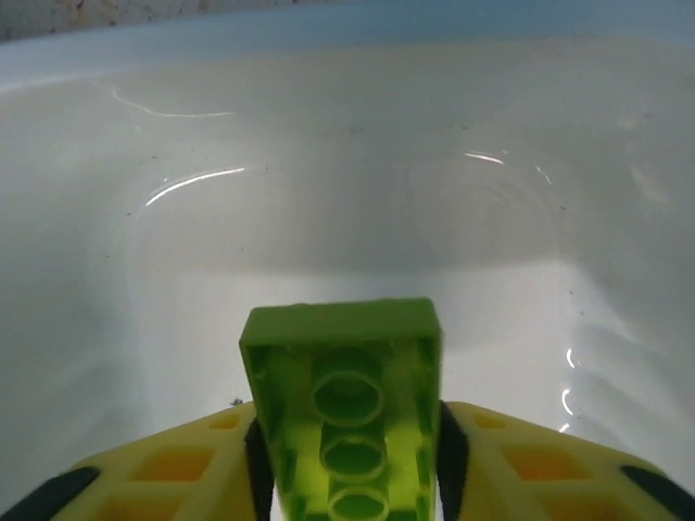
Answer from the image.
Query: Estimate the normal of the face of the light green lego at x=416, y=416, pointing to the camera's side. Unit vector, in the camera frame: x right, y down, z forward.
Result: x=-0.01, y=0.40, z=-0.91
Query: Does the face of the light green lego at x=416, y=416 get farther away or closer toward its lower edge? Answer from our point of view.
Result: farther away
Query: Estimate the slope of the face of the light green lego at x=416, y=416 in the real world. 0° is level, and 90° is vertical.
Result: 11 degrees
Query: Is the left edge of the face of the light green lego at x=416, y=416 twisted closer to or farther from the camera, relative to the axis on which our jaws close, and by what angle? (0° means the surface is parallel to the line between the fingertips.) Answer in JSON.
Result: {"direction": "none", "degrees": 0}
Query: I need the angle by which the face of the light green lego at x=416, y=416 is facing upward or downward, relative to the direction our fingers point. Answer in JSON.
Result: {"direction": "up", "degrees": 2}
